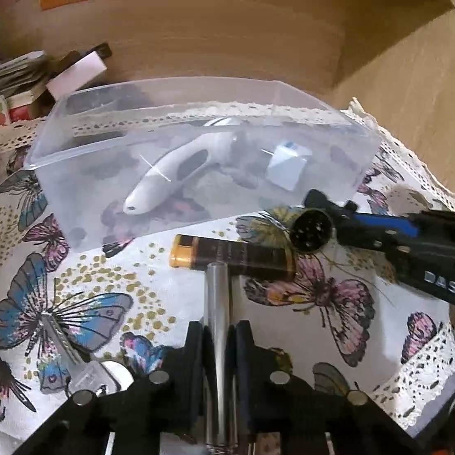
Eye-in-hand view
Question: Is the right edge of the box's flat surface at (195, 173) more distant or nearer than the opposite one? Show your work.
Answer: Normal (right, down, forward): x=0.39, y=0.72, z=-0.58
Result: More distant

